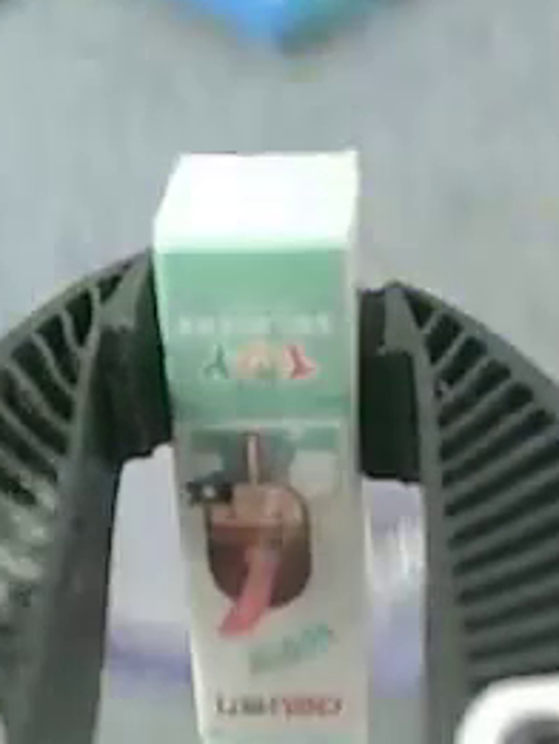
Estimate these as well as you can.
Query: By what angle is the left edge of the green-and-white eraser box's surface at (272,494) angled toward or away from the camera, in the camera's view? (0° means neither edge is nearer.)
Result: 7 degrees away
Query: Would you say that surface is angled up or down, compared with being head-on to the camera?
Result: down
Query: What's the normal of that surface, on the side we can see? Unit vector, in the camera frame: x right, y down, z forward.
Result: x=-0.09, y=0.64, z=-0.77
